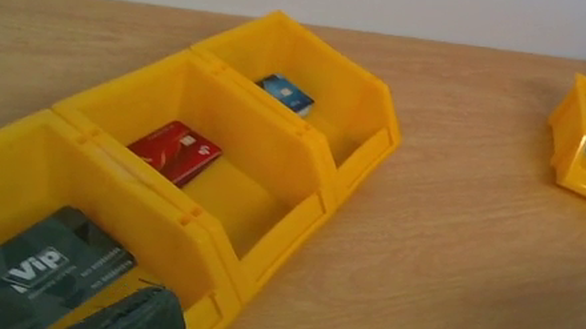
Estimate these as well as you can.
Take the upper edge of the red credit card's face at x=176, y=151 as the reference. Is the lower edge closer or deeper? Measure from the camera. Closer
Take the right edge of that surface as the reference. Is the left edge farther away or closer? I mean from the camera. Closer
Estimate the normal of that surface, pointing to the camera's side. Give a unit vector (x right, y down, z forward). x=0.30, y=-0.62, z=-0.72
